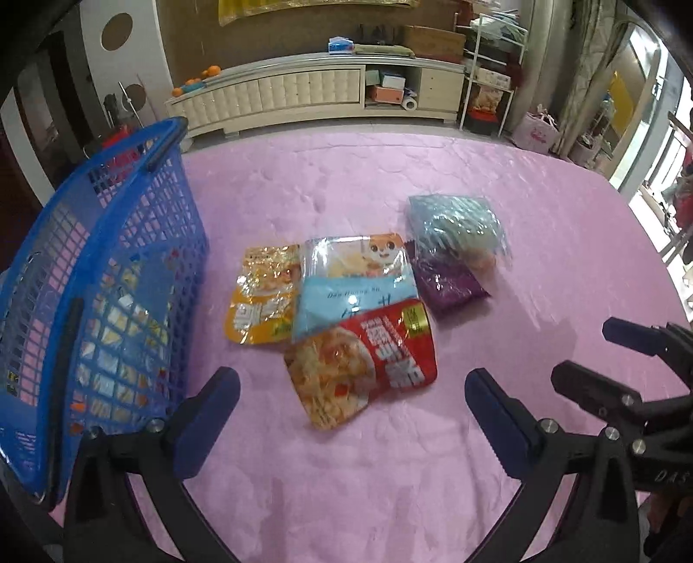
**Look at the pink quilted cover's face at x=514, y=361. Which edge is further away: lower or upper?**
upper

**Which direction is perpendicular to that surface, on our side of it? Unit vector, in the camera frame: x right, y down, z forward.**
[-0.01, -0.56, -0.83]

